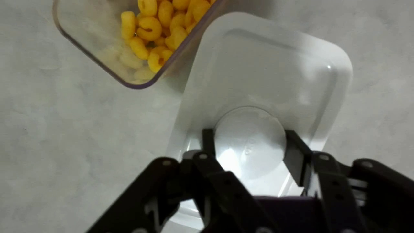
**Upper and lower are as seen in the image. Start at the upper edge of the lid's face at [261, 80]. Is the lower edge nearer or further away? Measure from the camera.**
Further away.

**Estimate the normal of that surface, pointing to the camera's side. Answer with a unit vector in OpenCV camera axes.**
x=0.01, y=0.31, z=-0.95

